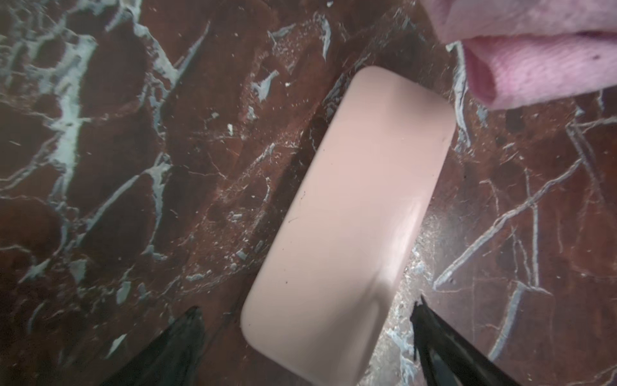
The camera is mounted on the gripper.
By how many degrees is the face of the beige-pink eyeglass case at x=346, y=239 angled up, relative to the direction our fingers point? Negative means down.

37

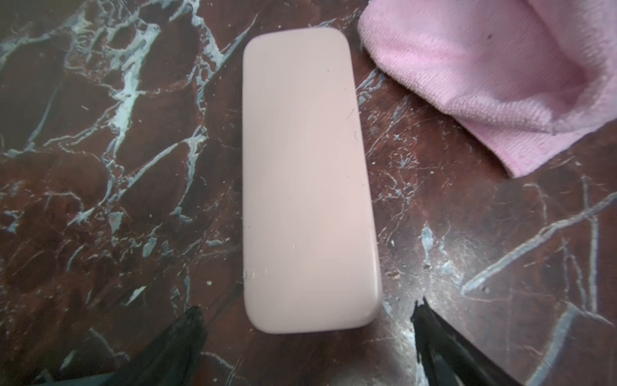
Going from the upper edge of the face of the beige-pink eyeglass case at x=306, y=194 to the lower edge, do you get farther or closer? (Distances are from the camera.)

Closer

